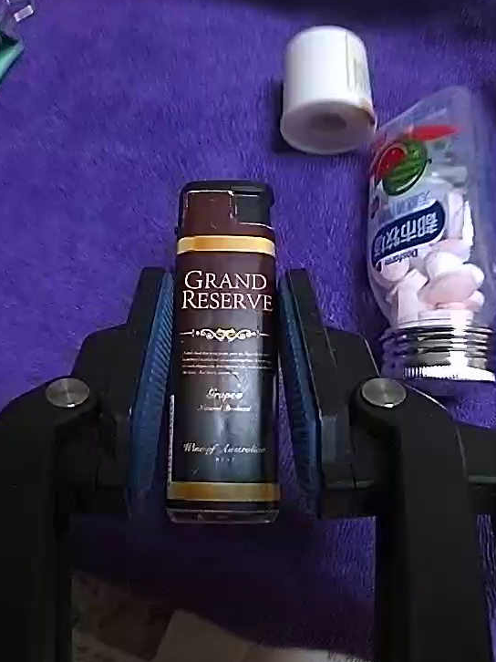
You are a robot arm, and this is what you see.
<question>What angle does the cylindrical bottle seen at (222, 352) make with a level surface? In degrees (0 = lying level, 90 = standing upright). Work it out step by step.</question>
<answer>Ends: upper (223, 181); lower (222, 522)
Axis, lower to upper (right, down, forward): (-0.02, -0.95, 0.31)
Up: (-0.01, -0.25, -0.97)
Result: 4°</answer>
